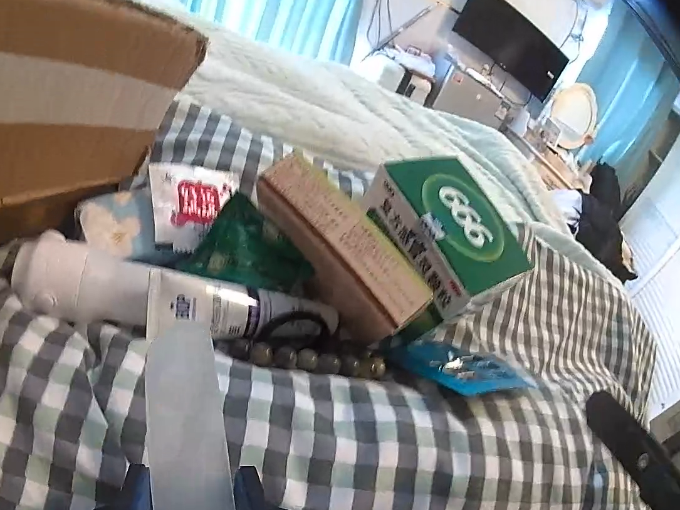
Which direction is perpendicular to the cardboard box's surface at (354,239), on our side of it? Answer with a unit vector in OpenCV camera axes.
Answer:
[0.17, -0.38, -0.91]
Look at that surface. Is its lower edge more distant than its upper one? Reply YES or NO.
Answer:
NO
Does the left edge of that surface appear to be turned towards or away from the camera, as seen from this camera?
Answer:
Towards.
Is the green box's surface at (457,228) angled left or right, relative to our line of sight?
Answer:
Right.
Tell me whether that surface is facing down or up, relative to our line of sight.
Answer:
Up.
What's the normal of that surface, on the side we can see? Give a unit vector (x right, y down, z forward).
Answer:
[0.29, -0.51, -0.81]
